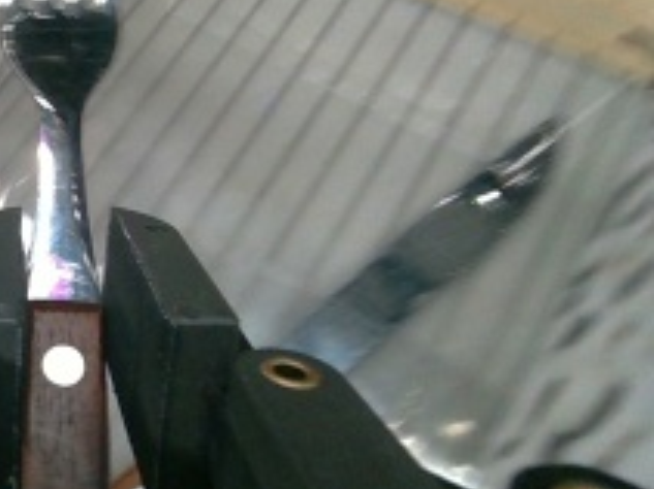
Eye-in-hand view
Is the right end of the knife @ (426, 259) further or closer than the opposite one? Further.
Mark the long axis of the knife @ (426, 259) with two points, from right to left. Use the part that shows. (572, 134) and (303, 364)
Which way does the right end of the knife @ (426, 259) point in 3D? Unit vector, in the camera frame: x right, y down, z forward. [0.65, -0.59, 0.48]
